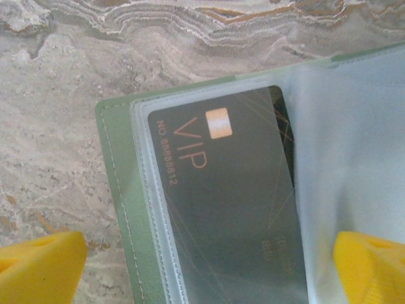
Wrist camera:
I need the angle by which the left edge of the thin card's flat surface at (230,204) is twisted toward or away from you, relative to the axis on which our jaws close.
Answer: toward me by 1°
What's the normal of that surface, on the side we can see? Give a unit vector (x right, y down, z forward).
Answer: [0.00, -0.09, -1.00]
